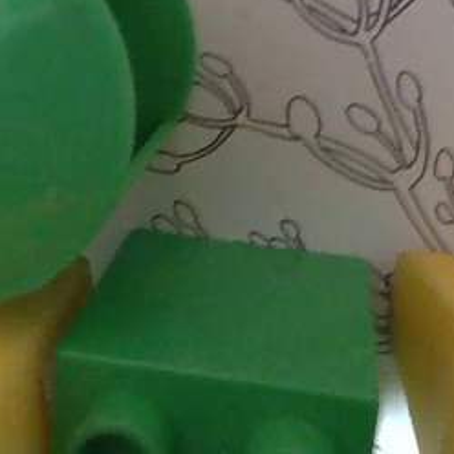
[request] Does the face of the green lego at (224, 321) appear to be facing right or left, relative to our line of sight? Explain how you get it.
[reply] Normal (right, down, forward): [0.08, -0.88, -0.48]
Result: Right
